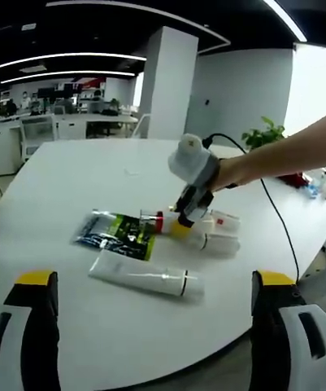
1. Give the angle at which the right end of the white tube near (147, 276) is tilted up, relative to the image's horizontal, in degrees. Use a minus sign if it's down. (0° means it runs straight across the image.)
-14
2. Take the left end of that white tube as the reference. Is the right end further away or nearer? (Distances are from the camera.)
Nearer
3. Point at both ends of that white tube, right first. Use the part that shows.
(204, 287) and (92, 260)
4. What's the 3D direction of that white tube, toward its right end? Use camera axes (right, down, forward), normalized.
x=0.96, y=0.11, z=-0.24
